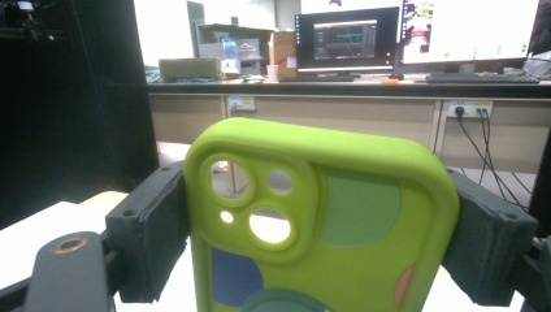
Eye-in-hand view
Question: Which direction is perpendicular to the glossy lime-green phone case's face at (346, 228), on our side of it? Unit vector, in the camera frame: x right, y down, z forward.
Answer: (-0.18, 0.28, -0.94)

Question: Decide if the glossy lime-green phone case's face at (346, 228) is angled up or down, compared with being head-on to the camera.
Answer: down

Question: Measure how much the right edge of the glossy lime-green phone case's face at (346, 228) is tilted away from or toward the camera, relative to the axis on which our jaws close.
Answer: toward by 11 degrees

